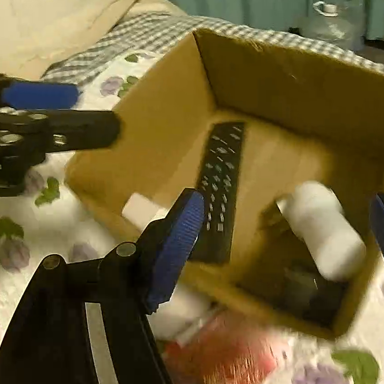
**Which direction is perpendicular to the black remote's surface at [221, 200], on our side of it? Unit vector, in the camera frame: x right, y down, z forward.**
(-0.17, -0.52, -0.84)

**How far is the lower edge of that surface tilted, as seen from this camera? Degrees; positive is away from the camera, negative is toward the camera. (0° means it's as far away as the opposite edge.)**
-30

